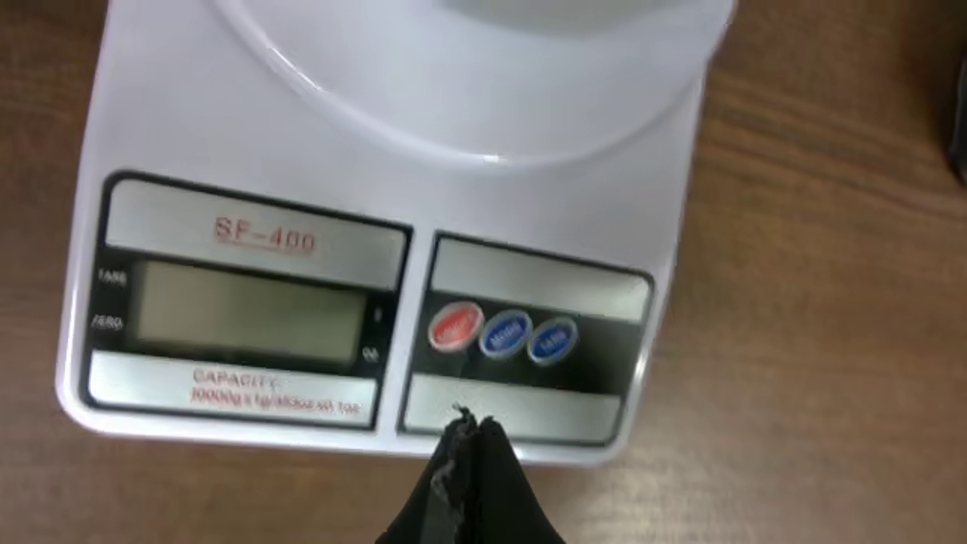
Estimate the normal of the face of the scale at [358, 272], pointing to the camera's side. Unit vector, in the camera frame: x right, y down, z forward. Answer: x=0.26, y=0.14, z=-0.95
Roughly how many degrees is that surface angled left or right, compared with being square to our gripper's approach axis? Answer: Right by 16°.
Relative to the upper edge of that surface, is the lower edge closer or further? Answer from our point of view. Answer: Further.
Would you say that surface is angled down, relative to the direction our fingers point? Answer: No.
